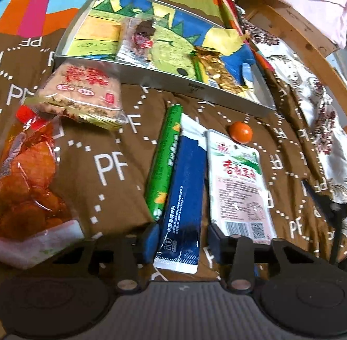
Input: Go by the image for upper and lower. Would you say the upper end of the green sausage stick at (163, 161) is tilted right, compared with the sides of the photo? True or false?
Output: true
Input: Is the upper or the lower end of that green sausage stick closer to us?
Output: lower
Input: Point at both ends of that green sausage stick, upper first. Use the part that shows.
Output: (177, 104) and (151, 219)
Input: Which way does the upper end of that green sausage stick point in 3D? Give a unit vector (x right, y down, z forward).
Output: [0.16, -0.87, 0.47]
